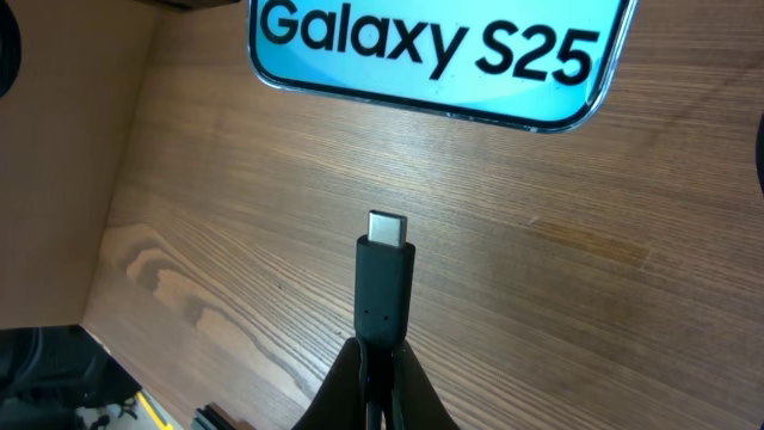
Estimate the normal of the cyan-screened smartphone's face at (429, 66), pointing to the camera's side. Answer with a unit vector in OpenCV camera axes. x=-0.29, y=0.24, z=-0.93
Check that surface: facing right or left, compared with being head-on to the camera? Left.
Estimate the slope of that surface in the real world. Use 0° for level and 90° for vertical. 24°.
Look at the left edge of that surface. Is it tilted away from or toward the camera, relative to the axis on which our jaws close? Away.
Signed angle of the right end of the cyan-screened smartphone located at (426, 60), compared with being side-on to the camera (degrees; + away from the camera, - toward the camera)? -13
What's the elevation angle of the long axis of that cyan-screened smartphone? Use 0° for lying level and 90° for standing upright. 17°.
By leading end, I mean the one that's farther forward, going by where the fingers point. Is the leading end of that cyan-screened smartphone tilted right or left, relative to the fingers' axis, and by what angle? 72° left.
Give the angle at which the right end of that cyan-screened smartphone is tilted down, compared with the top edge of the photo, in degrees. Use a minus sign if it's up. 6
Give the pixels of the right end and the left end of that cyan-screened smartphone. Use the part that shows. (615, 79) and (249, 44)
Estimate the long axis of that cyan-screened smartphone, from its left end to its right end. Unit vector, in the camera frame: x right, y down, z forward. x=0.95, y=0.19, z=-0.24
